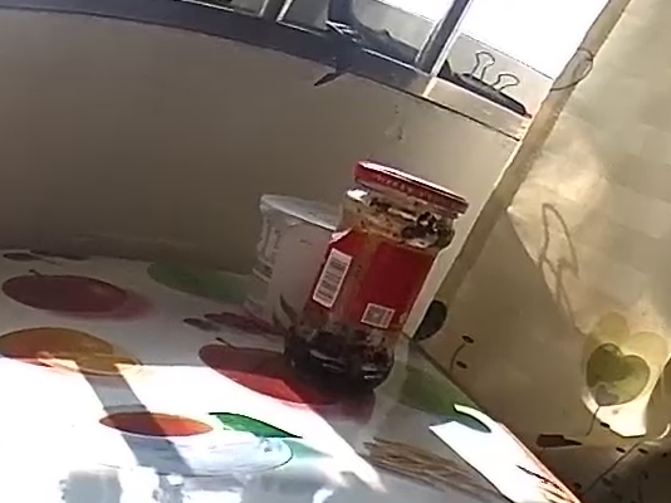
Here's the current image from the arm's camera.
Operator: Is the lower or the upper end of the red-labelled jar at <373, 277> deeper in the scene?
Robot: the lower end
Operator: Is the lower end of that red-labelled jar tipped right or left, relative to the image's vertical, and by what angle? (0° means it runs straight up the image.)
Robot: 22 degrees left
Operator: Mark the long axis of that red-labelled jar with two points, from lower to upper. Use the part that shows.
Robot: <332, 381> and <416, 177>
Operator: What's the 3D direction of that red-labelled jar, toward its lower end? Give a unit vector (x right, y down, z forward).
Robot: x=-0.32, y=0.94, z=0.14
